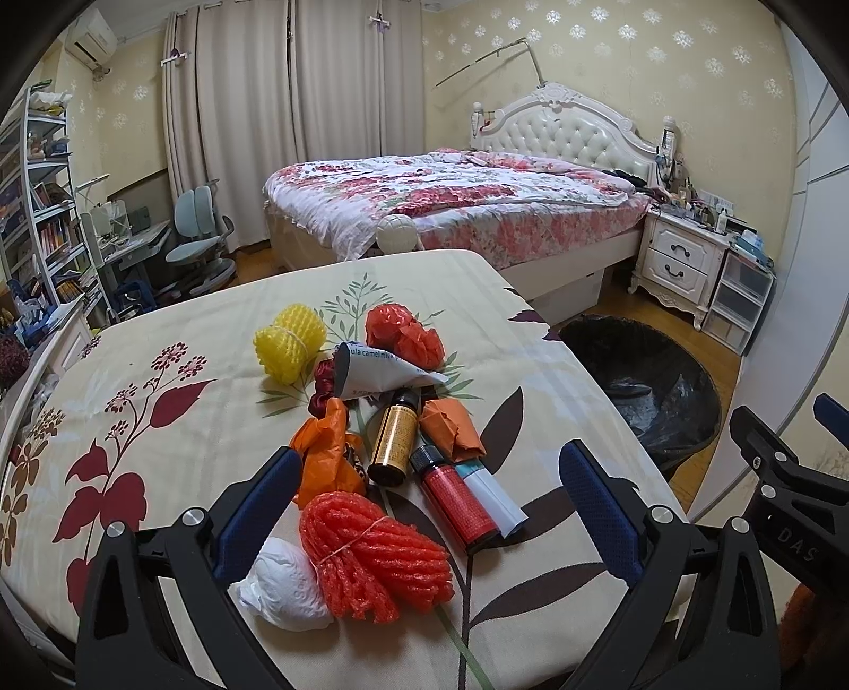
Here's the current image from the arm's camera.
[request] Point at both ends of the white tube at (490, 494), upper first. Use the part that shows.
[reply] (463, 458) and (517, 530)
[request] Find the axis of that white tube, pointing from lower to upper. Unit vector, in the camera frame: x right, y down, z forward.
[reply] (-0.42, -0.47, 0.78)
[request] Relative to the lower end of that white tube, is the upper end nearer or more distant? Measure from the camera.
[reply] More distant.
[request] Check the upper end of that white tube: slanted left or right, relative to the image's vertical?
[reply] Left.
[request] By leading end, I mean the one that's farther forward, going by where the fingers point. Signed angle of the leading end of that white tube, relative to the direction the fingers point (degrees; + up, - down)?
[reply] 17
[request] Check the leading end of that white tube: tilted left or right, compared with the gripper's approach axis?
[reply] Left.
